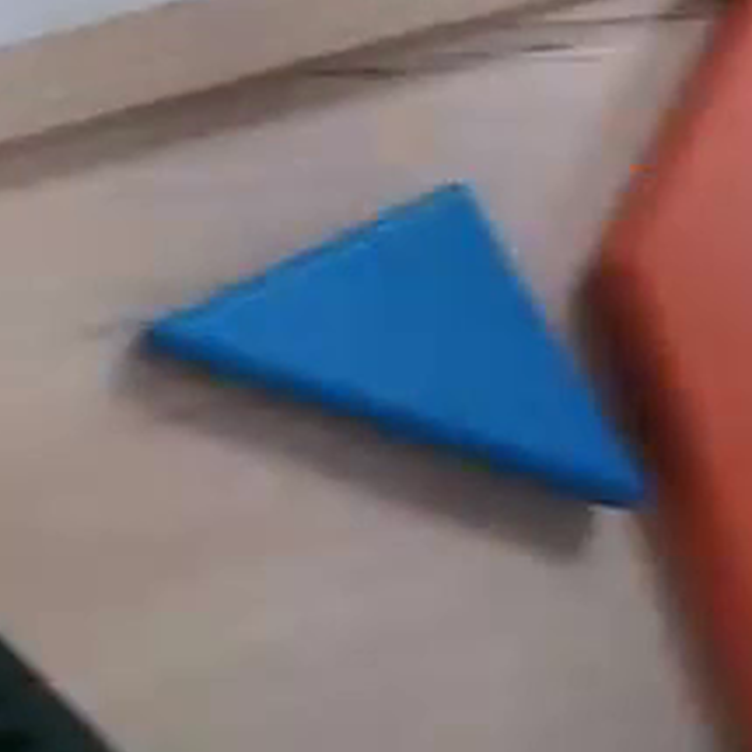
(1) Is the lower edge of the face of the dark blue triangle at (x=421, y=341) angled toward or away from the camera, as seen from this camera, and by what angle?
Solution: 13 degrees toward.
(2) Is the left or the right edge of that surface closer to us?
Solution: Left.
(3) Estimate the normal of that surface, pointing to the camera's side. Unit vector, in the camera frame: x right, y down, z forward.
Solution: x=0.33, y=-0.19, z=-0.92
